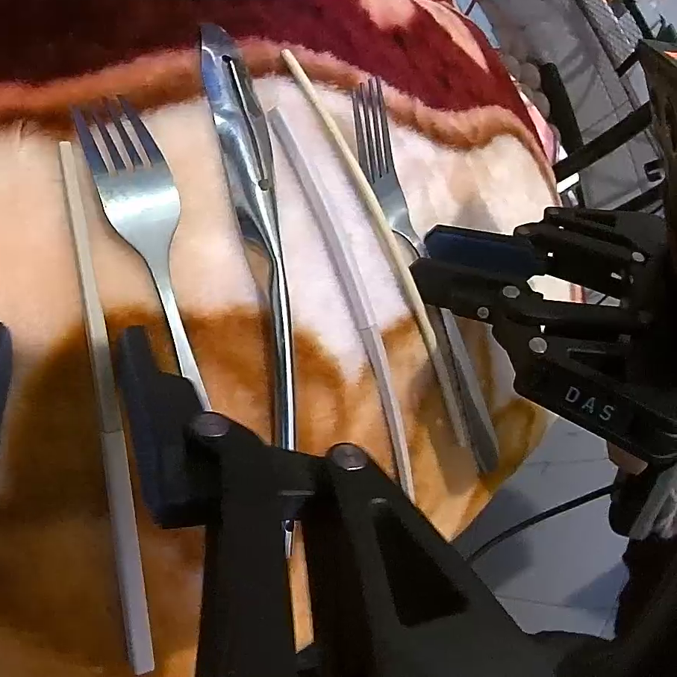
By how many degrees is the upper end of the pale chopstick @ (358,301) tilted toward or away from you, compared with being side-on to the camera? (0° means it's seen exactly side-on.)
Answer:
7 degrees toward me
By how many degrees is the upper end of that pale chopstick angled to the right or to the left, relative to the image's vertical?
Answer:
19 degrees to the left
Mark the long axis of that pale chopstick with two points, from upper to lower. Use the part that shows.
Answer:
(272,109) and (411,502)
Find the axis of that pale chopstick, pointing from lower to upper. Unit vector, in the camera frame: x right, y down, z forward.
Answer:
(-0.35, -0.92, -0.16)
